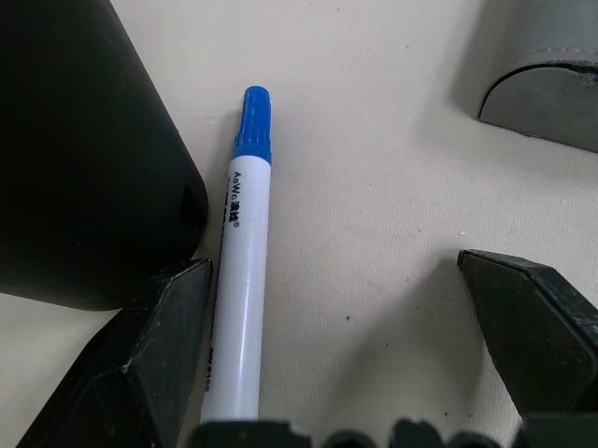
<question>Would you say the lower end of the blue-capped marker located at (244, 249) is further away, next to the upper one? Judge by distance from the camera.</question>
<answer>No</answer>
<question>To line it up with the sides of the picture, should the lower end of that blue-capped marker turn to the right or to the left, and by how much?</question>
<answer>Turn it right by 5 deg</answer>
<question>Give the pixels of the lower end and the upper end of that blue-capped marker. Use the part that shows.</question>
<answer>(230, 421) and (257, 86)</answer>
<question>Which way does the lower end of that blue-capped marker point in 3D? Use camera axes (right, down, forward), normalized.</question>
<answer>(-0.02, 0.92, -0.39)</answer>
